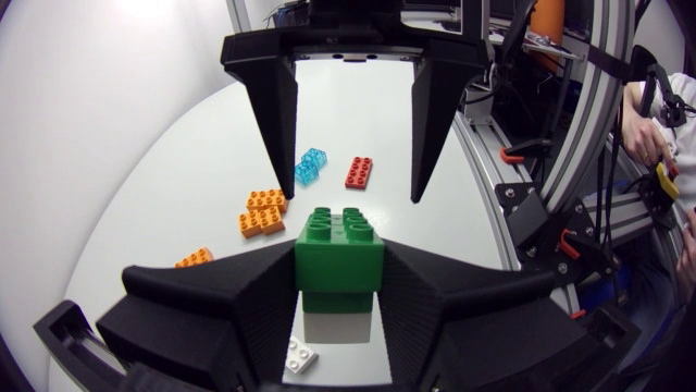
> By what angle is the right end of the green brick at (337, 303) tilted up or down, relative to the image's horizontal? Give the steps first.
Ends: right (372, 301); left (302, 302)
Result: 1 degree up.
